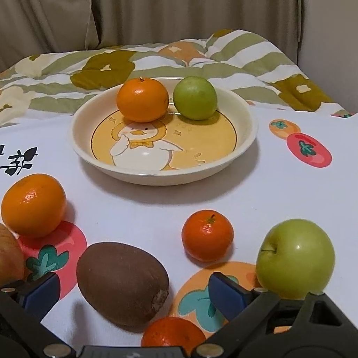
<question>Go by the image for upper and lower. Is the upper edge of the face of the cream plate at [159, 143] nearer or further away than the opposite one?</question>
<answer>Further away.</answer>
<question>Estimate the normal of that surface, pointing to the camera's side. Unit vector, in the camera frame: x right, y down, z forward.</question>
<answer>x=0.00, y=-0.71, z=-0.70</answer>
